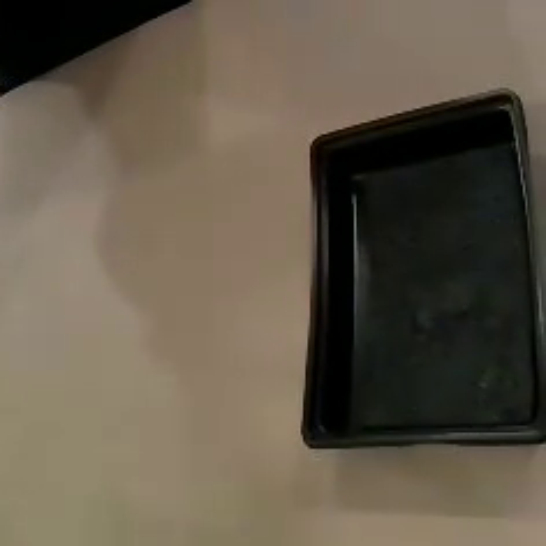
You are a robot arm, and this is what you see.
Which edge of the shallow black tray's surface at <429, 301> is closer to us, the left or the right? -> right
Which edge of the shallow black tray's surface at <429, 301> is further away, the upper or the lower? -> upper
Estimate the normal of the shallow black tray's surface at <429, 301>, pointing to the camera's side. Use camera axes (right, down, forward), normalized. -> [-0.57, -0.44, -0.70]
